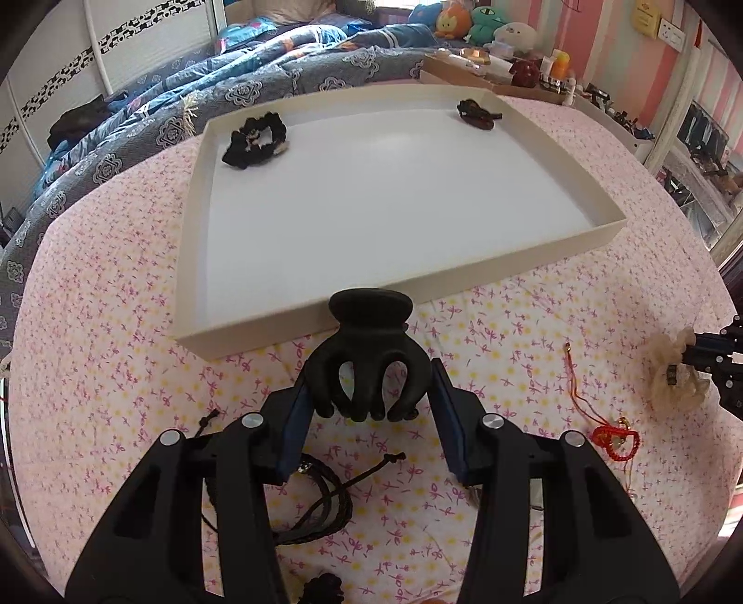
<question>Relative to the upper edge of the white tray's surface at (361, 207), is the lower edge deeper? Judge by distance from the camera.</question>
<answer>No.</answer>
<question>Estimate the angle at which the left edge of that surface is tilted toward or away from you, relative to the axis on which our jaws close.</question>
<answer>1° toward.</answer>
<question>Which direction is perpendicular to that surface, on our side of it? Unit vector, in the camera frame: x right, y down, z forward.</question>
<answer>x=0.03, y=-0.46, z=-0.89</answer>
